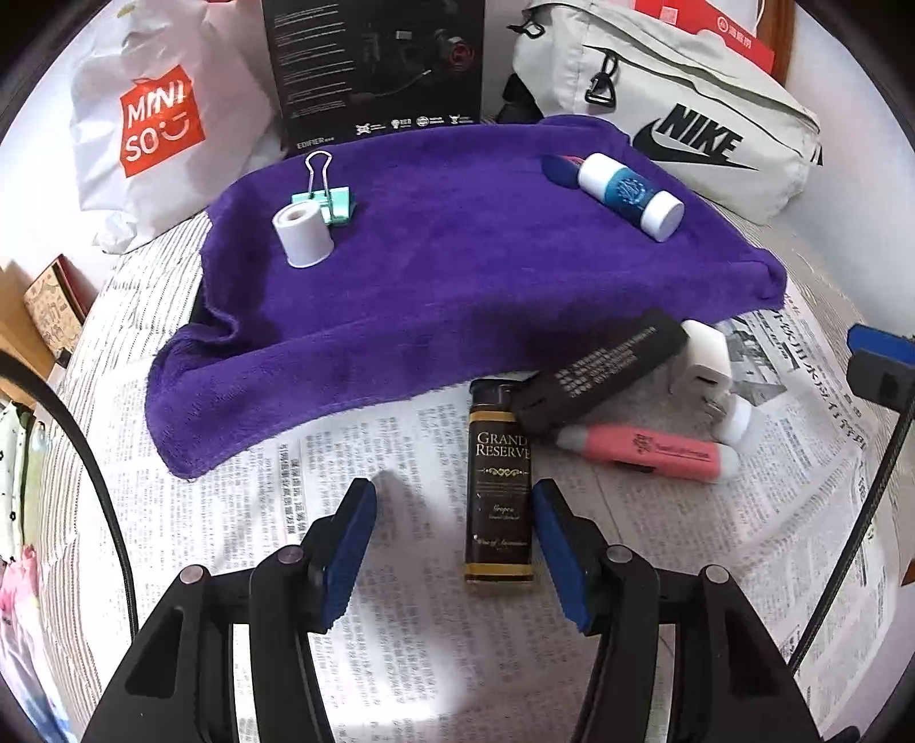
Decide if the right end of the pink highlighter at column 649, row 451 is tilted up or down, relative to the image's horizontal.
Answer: down
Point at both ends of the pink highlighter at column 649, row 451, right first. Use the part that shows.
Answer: column 739, row 468 and column 558, row 432
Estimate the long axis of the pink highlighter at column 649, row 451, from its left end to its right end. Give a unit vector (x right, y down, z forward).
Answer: x=0.97, y=0.20, z=-0.13
